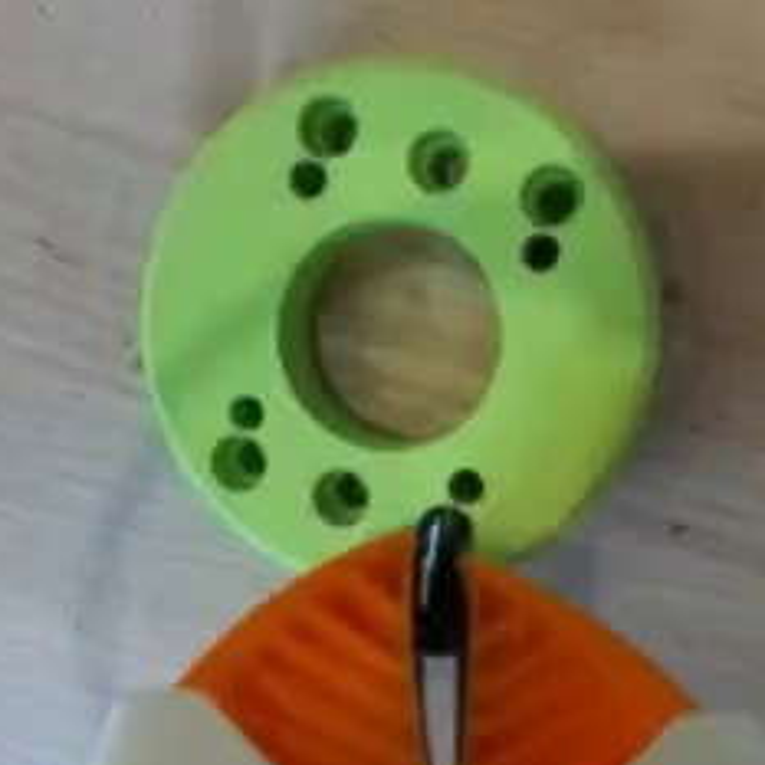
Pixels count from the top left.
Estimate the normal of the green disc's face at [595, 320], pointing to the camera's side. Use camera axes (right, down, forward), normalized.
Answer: x=-0.21, y=0.02, z=-0.98
